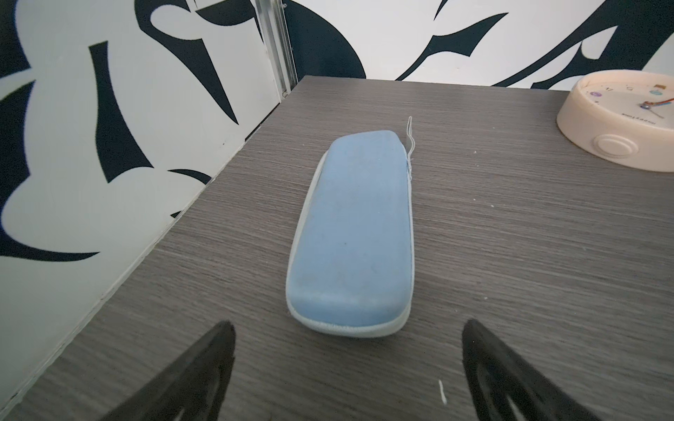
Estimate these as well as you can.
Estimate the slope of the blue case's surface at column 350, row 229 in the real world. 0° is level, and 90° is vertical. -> 1 deg
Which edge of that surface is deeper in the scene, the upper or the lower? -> upper
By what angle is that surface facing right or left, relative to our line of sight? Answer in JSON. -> {"direction": "left", "degrees": 4}
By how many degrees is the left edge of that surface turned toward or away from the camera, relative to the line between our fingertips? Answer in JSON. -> {"direction": "away", "degrees": 6}
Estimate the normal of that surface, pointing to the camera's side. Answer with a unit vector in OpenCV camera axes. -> (-0.10, -0.66, -0.75)
